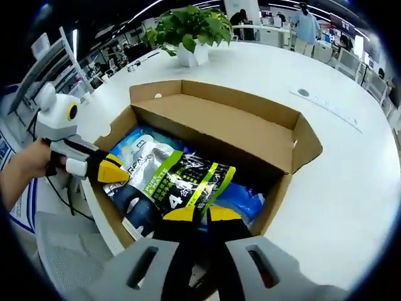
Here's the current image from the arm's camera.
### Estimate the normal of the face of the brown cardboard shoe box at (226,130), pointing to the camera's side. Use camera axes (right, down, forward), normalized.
x=0.10, y=-0.82, z=-0.56

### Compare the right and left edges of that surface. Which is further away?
right

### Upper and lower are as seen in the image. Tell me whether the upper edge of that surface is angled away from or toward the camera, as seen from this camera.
away

